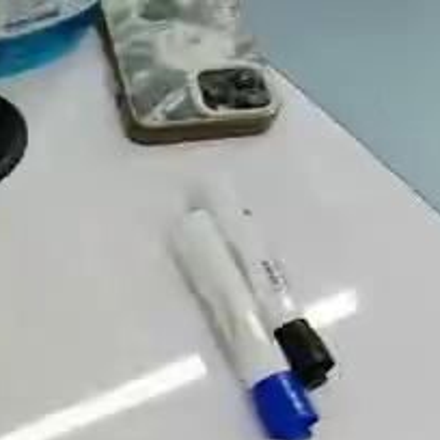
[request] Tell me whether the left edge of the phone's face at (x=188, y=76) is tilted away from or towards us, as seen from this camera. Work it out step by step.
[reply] Normal (right, down, forward): [0.33, -0.71, -0.62]
Result: towards
